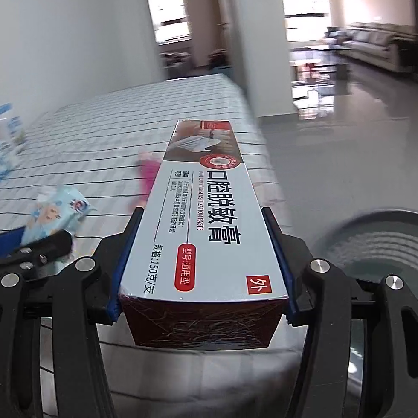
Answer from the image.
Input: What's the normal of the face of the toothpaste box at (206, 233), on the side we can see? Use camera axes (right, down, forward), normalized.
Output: (0.02, -0.82, -0.57)
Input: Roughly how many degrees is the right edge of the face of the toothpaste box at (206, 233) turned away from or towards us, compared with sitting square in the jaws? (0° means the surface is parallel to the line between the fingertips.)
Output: 0°
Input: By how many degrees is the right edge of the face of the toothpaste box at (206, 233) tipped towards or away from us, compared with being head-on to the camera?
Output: 1° away from us
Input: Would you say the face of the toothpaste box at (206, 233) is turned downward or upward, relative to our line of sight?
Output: Upward
